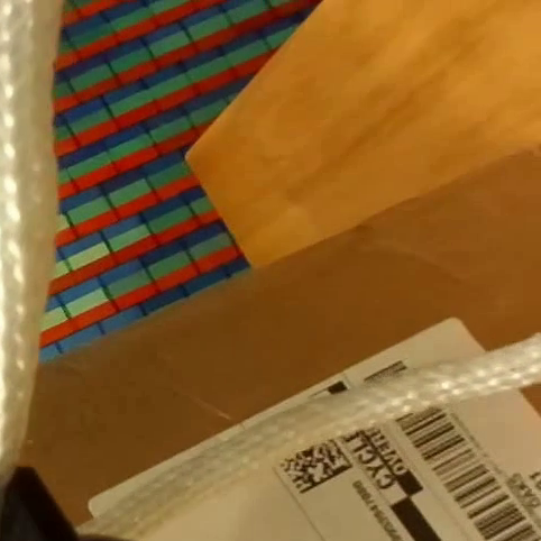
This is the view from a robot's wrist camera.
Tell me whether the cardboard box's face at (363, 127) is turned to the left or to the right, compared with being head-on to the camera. left
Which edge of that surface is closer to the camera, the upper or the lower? upper
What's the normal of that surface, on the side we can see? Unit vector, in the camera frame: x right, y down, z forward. x=-0.72, y=0.36, z=-0.59
